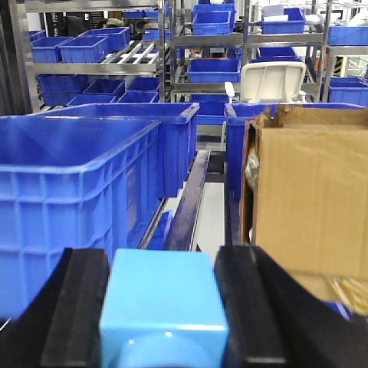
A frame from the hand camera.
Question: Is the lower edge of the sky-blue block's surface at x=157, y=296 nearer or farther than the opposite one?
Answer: nearer

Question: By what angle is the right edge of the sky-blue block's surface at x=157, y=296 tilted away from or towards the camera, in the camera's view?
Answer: away from the camera by 6°

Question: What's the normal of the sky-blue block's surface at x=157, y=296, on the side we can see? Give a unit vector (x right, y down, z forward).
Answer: x=0.09, y=-0.93, z=-0.37

